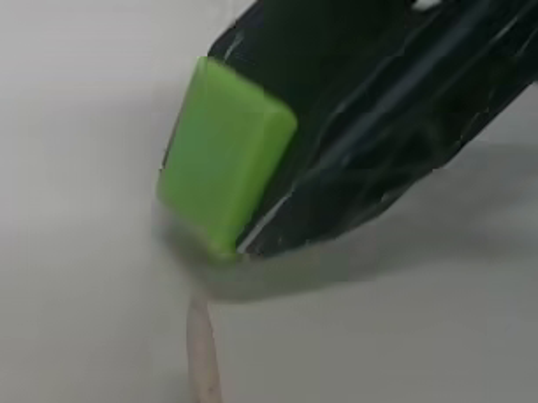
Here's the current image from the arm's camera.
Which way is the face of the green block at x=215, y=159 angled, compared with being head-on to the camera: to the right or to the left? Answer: Left
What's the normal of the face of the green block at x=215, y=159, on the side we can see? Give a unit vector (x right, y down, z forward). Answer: [-0.68, -0.04, -0.73]
